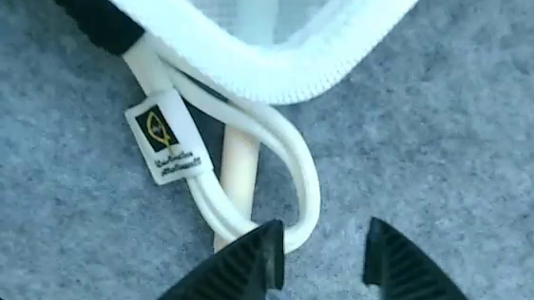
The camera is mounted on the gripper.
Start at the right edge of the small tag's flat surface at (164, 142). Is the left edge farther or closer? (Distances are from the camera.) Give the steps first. Normal (right, down, forward): [-0.50, 0.34, -0.80]
Result: Farther
